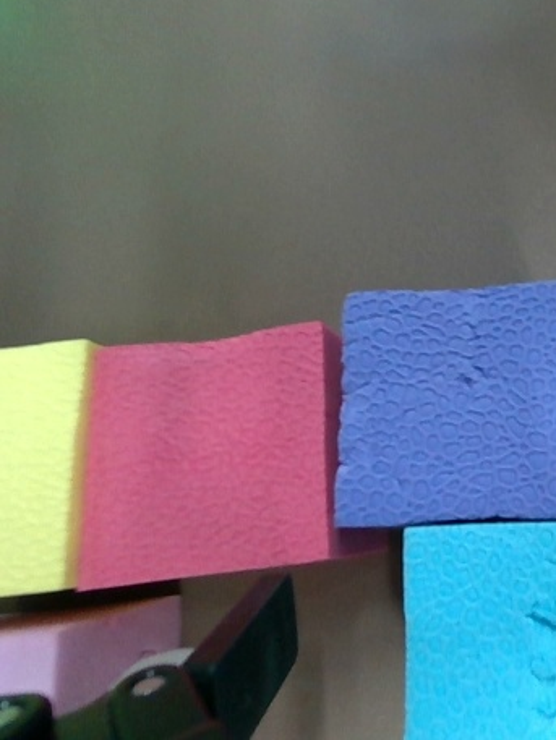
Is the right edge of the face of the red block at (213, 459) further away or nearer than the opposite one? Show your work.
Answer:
Normal (right, down, forward): x=-0.40, y=-0.20, z=-0.89
Result: nearer
